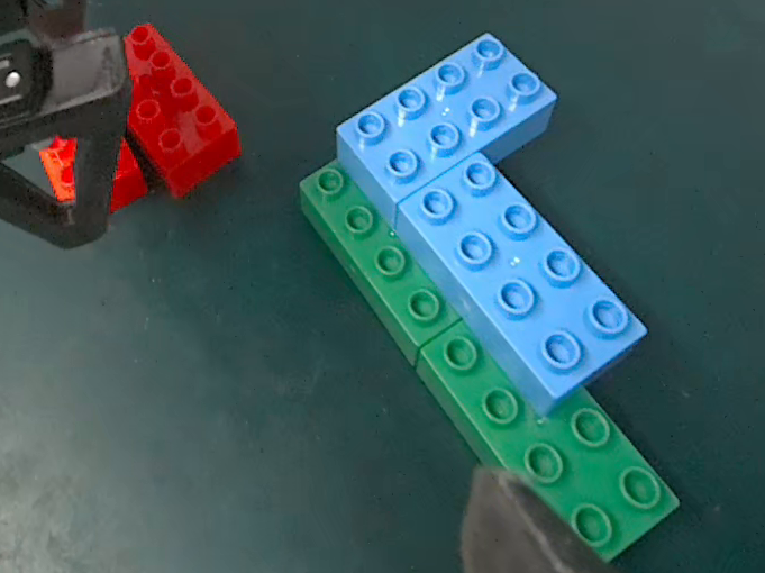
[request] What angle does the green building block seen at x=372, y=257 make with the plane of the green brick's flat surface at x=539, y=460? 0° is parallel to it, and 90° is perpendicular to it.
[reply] 1°
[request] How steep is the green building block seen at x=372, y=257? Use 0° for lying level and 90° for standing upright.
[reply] 2°
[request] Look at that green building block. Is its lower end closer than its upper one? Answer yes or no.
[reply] yes
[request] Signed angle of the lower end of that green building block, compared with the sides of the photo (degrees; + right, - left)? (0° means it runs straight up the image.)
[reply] 36
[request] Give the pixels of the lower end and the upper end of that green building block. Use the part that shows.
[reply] x=438, y=347 and x=311, y=173
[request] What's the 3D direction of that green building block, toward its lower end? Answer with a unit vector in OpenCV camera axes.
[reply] (0.57, 0.78, -0.24)
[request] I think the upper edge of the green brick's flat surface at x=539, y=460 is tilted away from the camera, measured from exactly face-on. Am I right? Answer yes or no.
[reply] yes
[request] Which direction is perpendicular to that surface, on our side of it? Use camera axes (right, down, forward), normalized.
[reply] (0.06, -0.32, -0.94)
